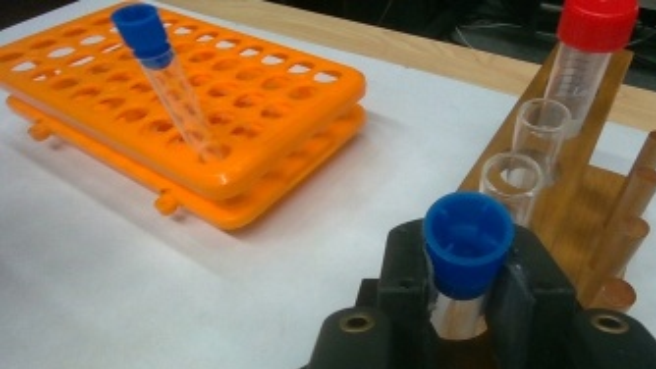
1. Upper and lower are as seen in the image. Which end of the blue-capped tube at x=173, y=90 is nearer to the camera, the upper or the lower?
upper
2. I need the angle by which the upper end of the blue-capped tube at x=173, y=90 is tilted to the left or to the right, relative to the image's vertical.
28° left
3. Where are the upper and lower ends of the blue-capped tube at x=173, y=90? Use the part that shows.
x=128, y=5 and x=211, y=162
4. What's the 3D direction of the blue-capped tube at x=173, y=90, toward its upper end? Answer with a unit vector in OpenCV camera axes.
[-0.14, -0.66, -0.73]
